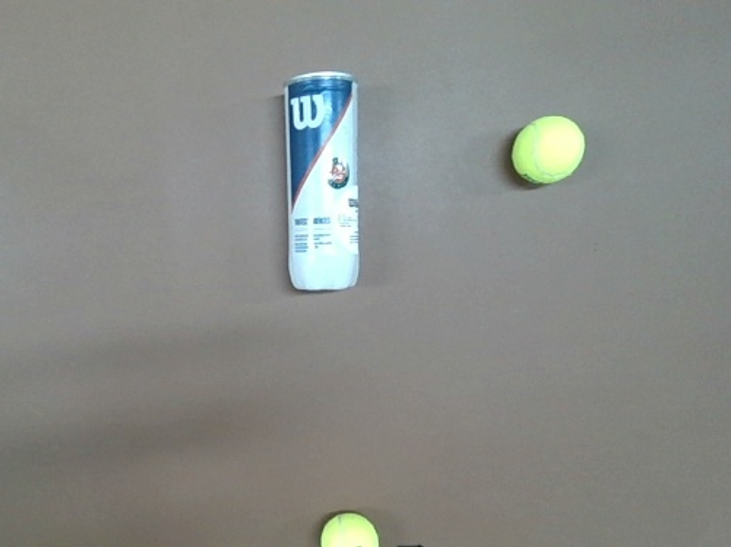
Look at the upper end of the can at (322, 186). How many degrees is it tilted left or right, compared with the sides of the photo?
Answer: 0°
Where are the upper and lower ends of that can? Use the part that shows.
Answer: (321, 72) and (322, 290)
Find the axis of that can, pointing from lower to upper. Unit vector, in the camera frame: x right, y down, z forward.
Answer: (0.00, -1.00, -0.07)
